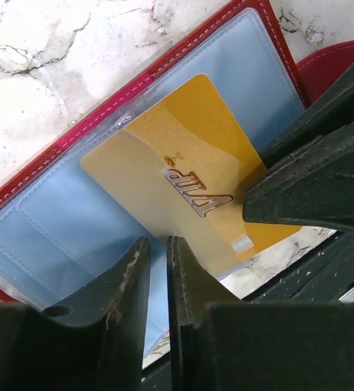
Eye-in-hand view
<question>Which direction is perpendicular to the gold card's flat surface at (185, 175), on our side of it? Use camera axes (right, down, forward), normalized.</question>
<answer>[0.08, 0.56, -0.83]</answer>
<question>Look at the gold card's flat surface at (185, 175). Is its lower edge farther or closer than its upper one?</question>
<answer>farther</answer>
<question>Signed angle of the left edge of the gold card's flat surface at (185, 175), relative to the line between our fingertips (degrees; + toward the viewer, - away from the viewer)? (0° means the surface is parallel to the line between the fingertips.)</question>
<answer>4</answer>
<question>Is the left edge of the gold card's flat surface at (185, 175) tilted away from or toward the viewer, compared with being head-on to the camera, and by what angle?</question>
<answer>toward by 7°</answer>
